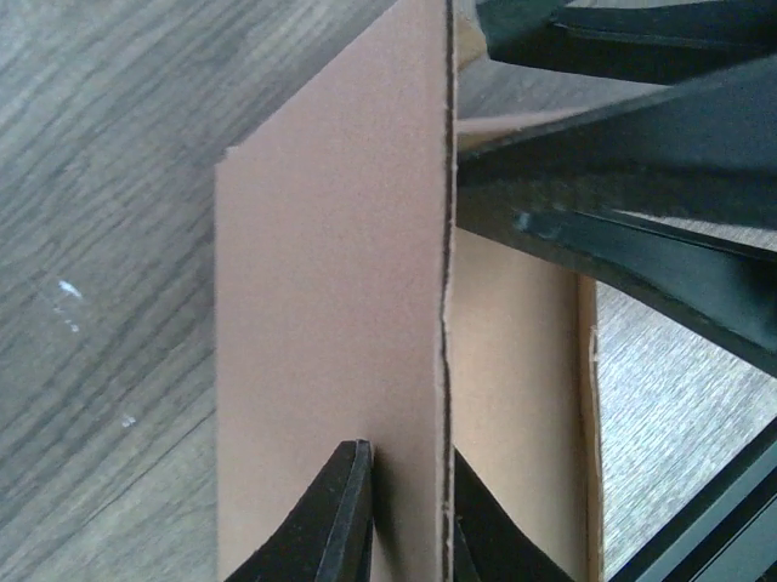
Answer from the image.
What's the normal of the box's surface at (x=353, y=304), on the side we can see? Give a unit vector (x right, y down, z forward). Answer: [-0.86, 0.00, -0.51]
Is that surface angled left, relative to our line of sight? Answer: Yep
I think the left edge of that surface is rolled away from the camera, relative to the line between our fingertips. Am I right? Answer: Yep
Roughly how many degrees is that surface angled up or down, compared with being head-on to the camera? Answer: Down by 2 degrees
